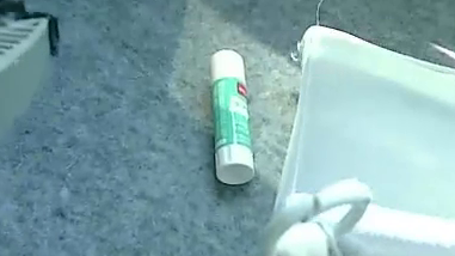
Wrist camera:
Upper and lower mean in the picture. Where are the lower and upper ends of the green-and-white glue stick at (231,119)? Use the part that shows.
(235,185) and (227,49)
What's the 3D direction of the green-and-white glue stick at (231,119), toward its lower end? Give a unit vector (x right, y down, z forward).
x=0.03, y=0.78, z=-0.62
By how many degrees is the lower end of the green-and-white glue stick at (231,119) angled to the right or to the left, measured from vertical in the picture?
3 degrees to the right
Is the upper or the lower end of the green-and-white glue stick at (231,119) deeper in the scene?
the upper end
